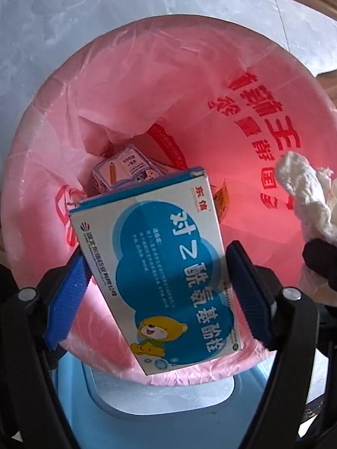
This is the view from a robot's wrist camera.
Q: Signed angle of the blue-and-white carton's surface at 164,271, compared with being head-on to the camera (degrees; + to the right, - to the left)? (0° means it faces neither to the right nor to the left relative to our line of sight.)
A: 4
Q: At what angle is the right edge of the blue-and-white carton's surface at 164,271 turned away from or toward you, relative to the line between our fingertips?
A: 2° away
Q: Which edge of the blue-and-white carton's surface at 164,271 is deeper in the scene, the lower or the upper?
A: lower
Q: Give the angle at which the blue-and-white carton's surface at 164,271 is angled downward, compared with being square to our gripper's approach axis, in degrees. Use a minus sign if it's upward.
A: -7
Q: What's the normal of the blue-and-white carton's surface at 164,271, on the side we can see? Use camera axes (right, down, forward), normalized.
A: (0.08, 0.30, -0.95)
